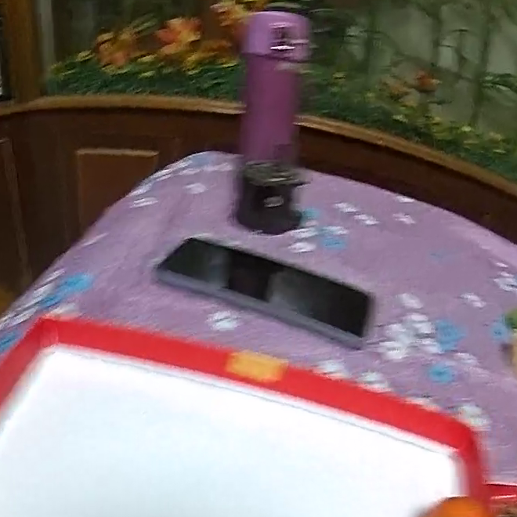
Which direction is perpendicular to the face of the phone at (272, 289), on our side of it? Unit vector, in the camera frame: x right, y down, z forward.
[0.15, -0.87, -0.47]
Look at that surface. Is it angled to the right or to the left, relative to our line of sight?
Right
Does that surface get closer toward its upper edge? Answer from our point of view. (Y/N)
N
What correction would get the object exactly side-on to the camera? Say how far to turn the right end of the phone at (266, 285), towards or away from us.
Turn it 13° away from us
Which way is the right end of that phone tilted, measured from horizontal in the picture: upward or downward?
Down
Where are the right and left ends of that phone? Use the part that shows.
(368, 326) and (160, 252)
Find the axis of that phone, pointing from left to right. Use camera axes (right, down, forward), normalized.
[0.92, 0.29, -0.24]
